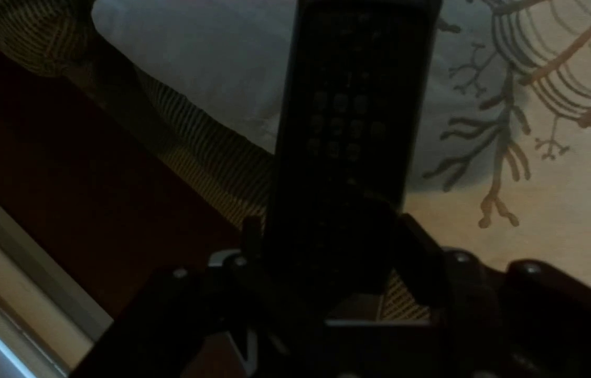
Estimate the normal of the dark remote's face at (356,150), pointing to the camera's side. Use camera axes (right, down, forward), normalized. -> x=-0.04, y=0.22, z=-0.97
